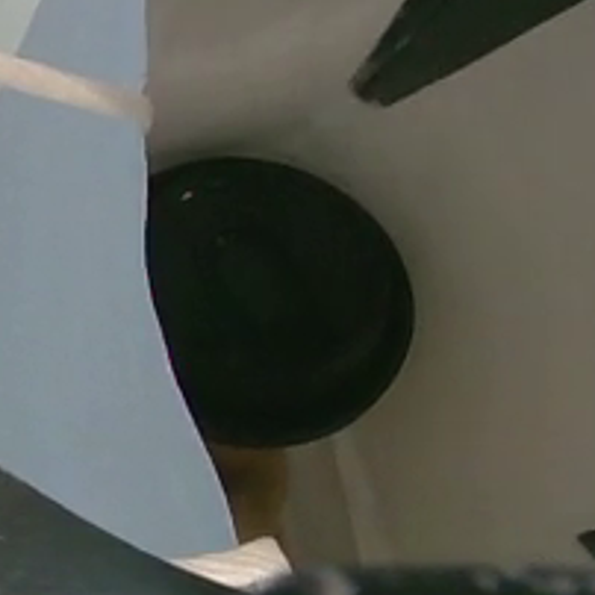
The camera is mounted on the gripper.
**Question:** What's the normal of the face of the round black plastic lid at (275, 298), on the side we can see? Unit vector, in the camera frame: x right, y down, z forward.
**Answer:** x=0.30, y=-0.35, z=-0.89

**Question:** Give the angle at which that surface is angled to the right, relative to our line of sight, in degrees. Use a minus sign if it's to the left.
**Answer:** 18

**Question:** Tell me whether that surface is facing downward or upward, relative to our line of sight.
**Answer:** Upward

